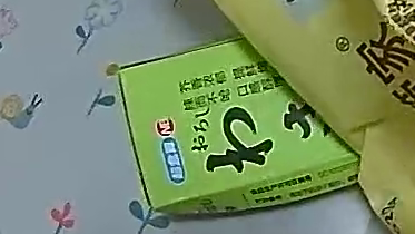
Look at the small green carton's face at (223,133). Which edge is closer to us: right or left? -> Right.
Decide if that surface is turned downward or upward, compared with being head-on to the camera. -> Up.
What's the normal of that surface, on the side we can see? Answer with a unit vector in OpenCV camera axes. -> [-0.30, -0.30, -0.90]
